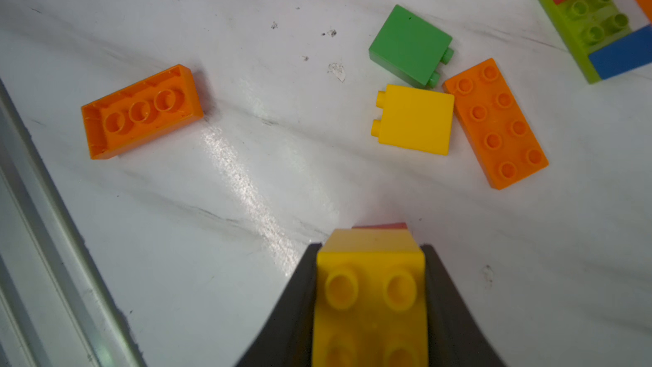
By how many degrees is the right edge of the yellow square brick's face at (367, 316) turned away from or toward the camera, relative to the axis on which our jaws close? Away from the camera by 3°
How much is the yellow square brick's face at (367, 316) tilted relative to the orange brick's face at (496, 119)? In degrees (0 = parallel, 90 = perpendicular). 4°
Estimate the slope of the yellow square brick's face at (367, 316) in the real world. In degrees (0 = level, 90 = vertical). 5°
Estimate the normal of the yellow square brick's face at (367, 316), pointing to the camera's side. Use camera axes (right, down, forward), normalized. (-0.11, 0.05, -0.99)
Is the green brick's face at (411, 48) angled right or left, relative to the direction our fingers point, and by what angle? Left by 3°
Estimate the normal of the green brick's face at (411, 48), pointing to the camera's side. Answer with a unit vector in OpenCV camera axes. (-0.20, 0.08, -0.98)
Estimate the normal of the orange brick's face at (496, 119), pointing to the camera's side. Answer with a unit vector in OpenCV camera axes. (-0.18, 0.04, -0.98)
